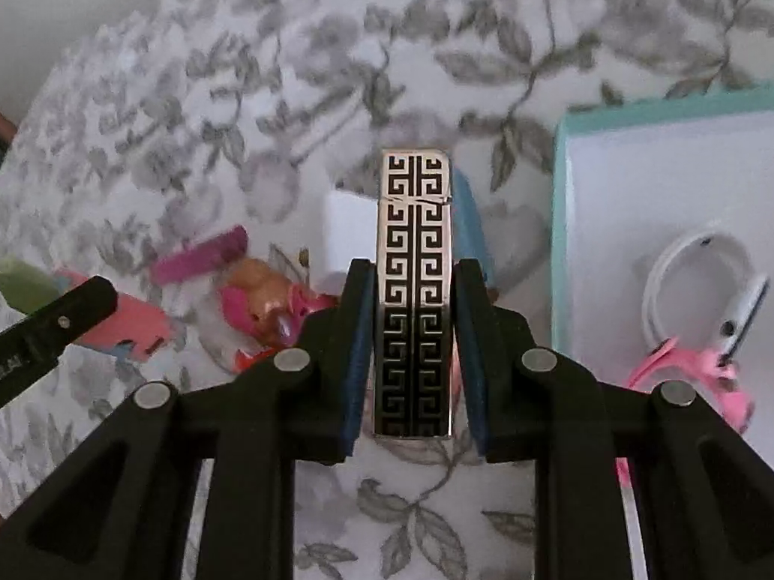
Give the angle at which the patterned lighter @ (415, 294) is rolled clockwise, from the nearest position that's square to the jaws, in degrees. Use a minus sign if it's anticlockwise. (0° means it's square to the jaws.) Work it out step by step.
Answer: Ends: upper (414, 149); lower (416, 437)
Axis, lower to upper (right, down, forward): [0.00, -1.00, 0.06]
Fingers: [0.04, -0.53, 0.85]
Result: 0
